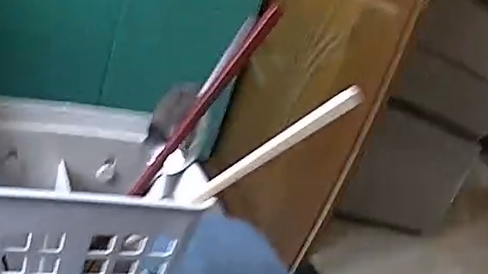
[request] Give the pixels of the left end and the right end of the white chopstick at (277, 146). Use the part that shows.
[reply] (191, 202) and (362, 91)
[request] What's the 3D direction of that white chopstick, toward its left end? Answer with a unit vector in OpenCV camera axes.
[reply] (-0.74, 0.52, 0.42)
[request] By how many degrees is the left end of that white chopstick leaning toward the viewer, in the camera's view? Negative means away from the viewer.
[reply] -24
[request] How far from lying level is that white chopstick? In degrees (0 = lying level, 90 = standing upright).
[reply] 59 degrees.
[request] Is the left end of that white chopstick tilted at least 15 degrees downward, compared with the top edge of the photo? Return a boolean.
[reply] True
